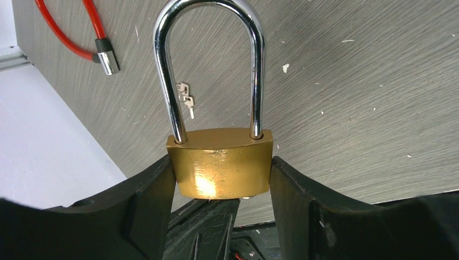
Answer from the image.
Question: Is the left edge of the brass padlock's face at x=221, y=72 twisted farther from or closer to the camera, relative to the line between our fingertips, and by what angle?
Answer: Farther by 33 degrees.

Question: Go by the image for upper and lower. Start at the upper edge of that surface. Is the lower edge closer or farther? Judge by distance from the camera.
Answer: Farther.

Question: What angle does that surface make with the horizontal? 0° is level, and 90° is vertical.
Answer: 0 degrees.

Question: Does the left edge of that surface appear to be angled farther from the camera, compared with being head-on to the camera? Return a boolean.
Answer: True

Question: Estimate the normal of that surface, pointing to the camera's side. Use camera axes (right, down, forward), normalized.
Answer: x=-0.53, y=0.47, z=-0.70

